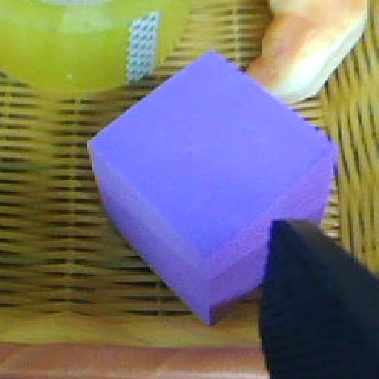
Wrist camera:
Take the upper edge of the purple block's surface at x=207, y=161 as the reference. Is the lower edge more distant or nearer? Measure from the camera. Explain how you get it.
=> Normal (right, down, forward): x=-0.02, y=-0.50, z=-0.86
Result: nearer
